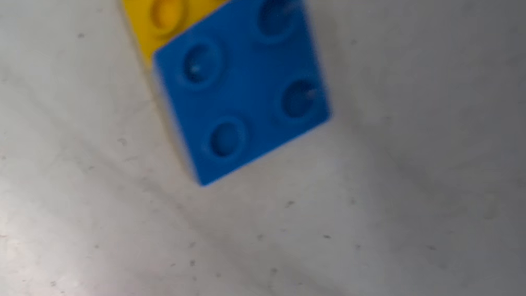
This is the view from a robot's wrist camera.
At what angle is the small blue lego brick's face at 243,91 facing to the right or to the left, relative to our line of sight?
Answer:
15 degrees to the right
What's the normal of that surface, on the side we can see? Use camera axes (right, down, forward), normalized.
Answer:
(0.31, 0.02, -0.95)
